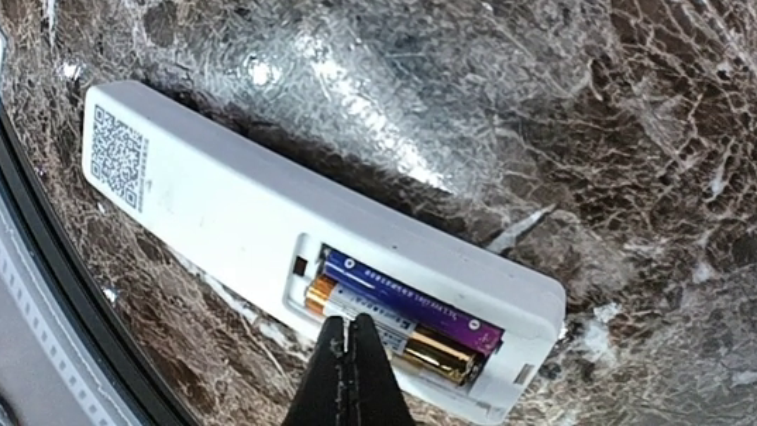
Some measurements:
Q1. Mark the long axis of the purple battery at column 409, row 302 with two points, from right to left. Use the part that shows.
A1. column 498, row 344 and column 321, row 257

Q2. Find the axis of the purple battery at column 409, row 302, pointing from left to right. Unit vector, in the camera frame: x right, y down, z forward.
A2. (0.87, 0.42, -0.26)

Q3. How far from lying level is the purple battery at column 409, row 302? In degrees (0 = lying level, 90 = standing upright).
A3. 0°

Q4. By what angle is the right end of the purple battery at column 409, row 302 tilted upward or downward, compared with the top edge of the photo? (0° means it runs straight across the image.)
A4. 26° down

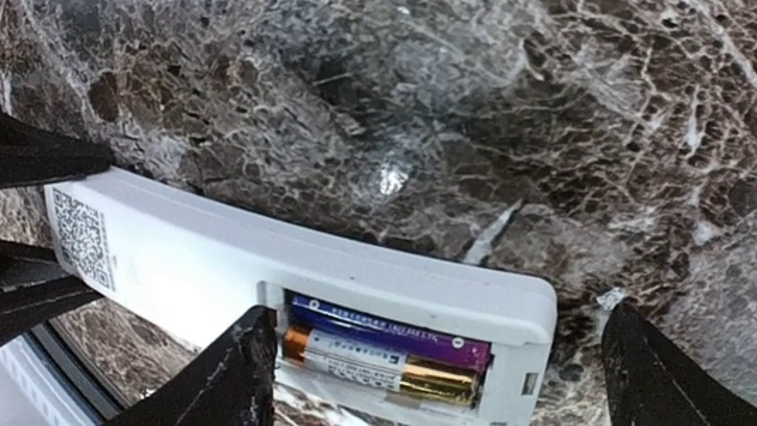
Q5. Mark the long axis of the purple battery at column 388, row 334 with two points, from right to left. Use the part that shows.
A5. column 490, row 358 and column 288, row 302

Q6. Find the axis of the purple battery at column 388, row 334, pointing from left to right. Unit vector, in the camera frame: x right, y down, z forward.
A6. (0.93, 0.22, -0.28)

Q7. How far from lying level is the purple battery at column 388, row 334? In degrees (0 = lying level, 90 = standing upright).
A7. 1°

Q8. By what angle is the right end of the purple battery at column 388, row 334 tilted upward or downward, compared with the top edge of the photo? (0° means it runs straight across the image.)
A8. 15° down

